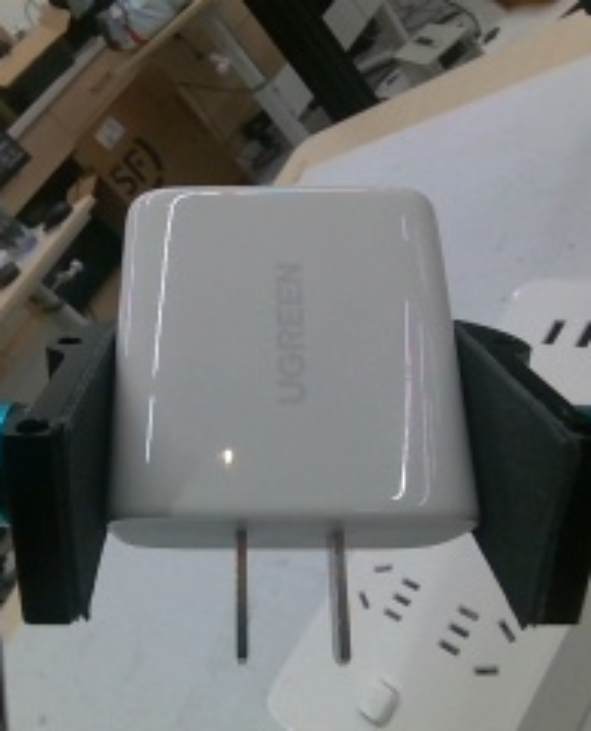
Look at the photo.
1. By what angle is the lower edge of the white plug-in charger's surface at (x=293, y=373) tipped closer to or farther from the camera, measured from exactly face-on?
Closer by 25 degrees.
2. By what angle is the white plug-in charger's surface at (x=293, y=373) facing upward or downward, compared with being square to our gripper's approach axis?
Up by 45 degrees.
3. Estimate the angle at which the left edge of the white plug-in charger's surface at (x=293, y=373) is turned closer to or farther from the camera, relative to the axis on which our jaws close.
Farther by 1 degree.
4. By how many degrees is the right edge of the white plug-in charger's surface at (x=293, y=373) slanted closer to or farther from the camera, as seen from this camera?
Farther by 5 degrees.
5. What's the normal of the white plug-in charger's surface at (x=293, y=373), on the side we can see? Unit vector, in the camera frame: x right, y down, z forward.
x=0.09, y=-0.44, z=-0.89
